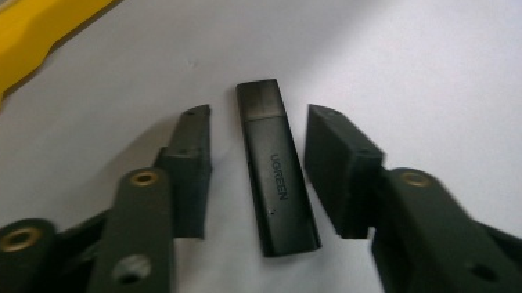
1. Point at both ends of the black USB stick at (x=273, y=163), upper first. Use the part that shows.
(x=254, y=80) and (x=293, y=253)
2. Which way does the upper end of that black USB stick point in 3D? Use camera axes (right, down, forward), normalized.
(-0.20, -0.94, 0.28)
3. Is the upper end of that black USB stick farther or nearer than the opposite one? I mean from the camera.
farther
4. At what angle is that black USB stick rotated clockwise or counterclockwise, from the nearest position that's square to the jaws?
counterclockwise by 12°
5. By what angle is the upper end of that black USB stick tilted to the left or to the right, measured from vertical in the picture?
to the left by 13°
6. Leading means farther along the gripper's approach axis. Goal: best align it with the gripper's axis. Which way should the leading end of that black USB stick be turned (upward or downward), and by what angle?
turn it downward by 51°
